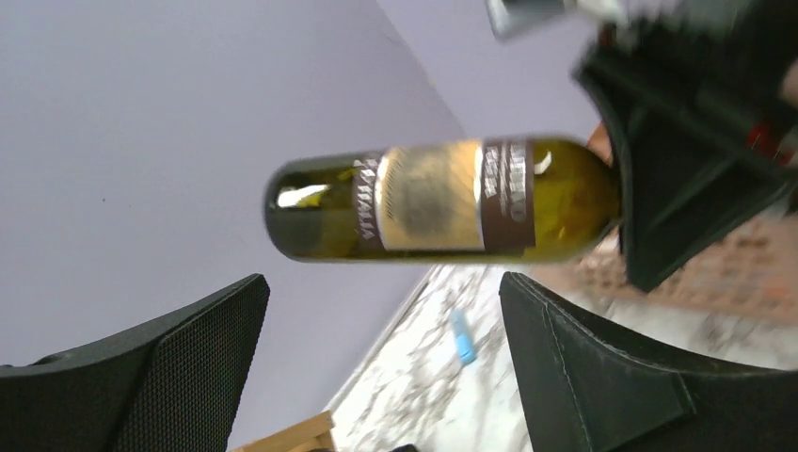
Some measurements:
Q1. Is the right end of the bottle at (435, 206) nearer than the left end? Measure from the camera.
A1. yes

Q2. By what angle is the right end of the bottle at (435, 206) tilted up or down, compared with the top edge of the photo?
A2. 3 degrees up

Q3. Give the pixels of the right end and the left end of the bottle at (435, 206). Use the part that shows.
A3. (619, 196) and (264, 215)

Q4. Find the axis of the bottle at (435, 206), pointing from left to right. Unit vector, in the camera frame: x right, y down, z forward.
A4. (0.94, -0.04, -0.34)

